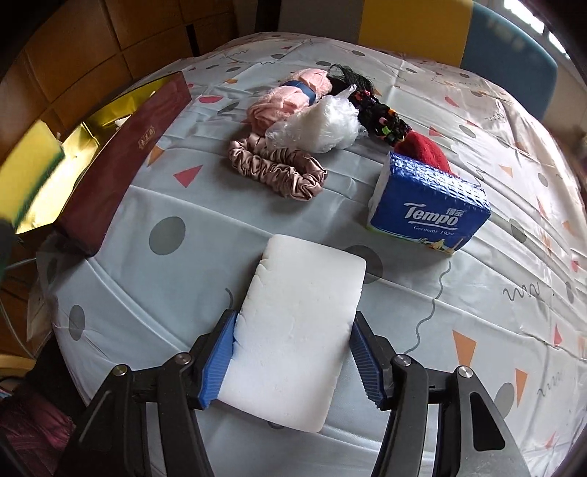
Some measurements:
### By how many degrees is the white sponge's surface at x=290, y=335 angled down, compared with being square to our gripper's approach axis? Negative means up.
-40

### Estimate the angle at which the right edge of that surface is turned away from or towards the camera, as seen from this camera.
Towards by 2°.

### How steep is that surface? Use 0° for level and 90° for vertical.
1°.

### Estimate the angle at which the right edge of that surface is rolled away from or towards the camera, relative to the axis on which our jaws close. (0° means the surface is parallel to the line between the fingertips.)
Towards by 2°.

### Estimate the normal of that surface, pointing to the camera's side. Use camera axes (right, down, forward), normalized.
(-0.02, -0.50, -0.87)

